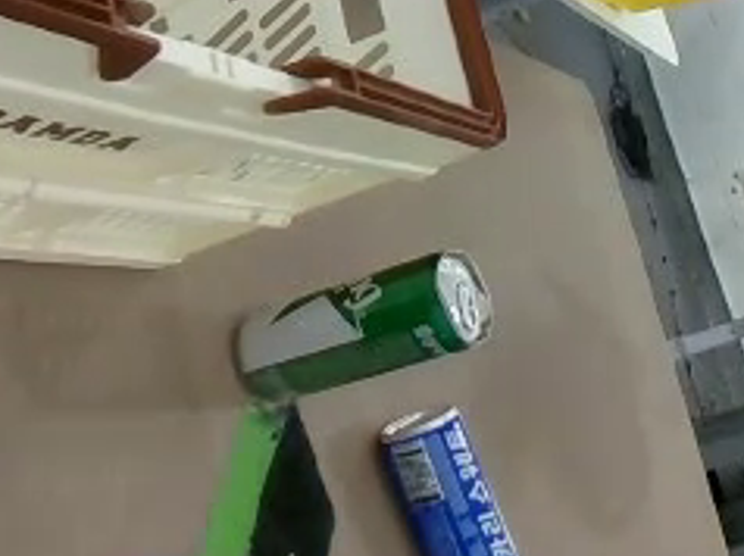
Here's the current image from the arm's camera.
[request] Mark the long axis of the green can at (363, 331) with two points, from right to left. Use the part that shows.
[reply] (486, 289) and (239, 370)
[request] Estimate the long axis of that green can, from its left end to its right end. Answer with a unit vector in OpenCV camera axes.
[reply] x=0.82, y=-0.30, z=-0.48
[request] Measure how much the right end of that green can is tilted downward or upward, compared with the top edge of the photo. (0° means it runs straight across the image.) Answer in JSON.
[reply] {"direction": "up", "degrees": 18}
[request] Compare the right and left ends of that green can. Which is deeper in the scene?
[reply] The left end.
